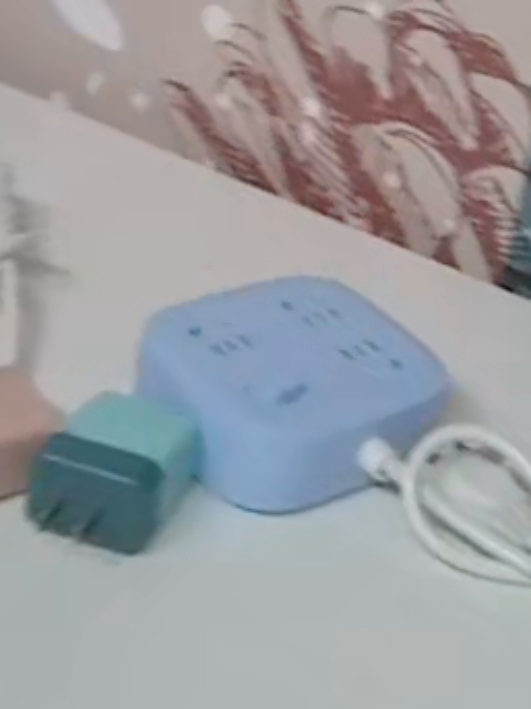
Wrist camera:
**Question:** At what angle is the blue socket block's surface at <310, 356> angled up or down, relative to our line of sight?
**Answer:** up by 58°

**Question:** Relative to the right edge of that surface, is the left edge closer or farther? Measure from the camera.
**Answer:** closer

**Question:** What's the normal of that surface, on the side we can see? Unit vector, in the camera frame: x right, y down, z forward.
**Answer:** [0.12, -0.84, -0.52]

